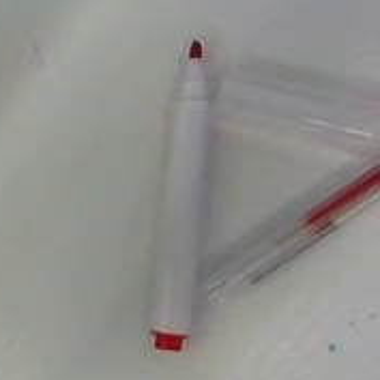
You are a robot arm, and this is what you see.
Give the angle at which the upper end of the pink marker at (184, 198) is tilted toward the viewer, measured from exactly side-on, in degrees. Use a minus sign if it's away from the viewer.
-5
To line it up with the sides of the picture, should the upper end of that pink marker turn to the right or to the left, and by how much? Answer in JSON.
{"turn": "left", "degrees": 5}
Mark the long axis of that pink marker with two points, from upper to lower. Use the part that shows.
(197, 41) and (170, 351)
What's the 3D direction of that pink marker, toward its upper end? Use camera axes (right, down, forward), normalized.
x=0.07, y=-0.99, z=0.09
